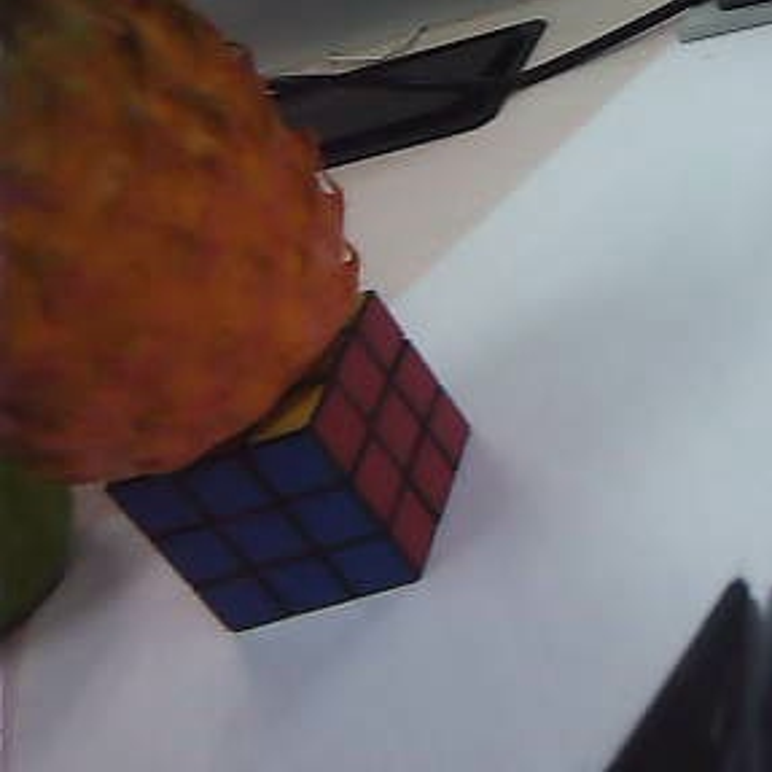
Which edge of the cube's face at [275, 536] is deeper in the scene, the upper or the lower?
Lower
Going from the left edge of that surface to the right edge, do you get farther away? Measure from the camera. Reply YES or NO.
NO
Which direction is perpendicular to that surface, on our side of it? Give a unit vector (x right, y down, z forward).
x=-0.22, y=0.66, z=-0.71
